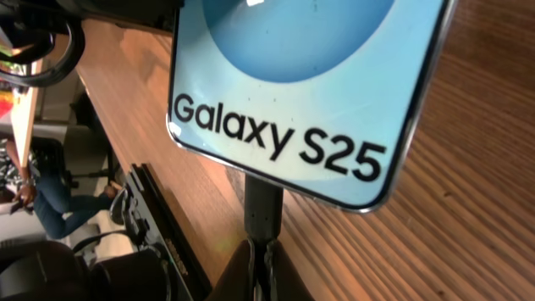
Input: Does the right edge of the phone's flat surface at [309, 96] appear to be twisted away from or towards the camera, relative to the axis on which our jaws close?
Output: towards
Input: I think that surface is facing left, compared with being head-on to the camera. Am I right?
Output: yep
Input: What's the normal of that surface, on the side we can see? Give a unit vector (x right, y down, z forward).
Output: (-0.47, 0.12, -0.88)
